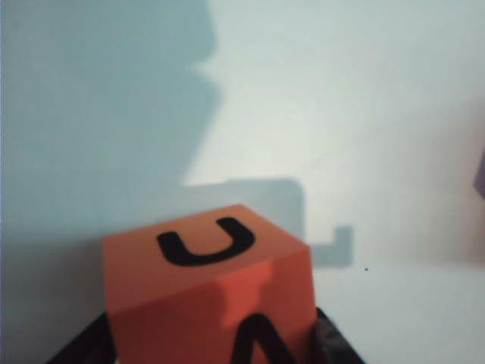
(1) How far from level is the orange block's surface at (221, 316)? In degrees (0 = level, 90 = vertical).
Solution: 17 deg.
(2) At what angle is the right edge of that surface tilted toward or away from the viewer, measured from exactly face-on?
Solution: Away by 17 deg.
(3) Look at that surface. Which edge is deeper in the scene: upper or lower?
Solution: Lower.
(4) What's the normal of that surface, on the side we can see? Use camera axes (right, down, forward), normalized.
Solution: x=0.31, y=0.08, z=-0.95
